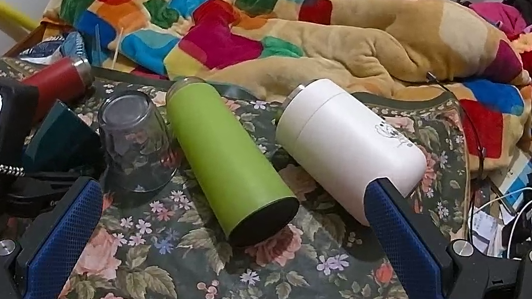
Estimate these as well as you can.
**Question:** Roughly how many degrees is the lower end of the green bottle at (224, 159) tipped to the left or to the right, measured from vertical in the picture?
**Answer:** To the right by 30°

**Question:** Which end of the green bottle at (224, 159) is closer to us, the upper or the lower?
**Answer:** The lower end

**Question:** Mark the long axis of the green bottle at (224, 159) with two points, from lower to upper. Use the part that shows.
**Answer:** (271, 237) and (179, 80)

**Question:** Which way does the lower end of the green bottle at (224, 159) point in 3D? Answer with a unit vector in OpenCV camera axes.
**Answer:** (0.50, 0.69, -0.52)

